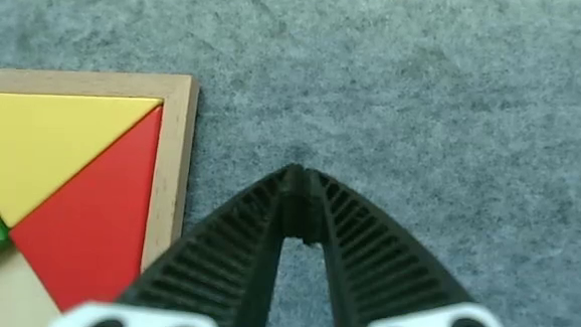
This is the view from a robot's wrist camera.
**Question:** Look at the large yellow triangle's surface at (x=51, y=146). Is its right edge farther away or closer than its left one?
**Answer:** closer

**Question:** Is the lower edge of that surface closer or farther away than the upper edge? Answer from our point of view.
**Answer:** closer

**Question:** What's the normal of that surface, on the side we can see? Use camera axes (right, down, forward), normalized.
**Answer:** (-0.14, -0.11, -0.98)

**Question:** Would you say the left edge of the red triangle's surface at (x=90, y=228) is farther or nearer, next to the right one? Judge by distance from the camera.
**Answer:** farther

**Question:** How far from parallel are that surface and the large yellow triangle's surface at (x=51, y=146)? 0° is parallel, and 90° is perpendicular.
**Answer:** 2 degrees

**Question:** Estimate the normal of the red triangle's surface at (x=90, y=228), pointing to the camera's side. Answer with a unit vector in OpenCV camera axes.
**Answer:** (-0.11, -0.09, -0.99)

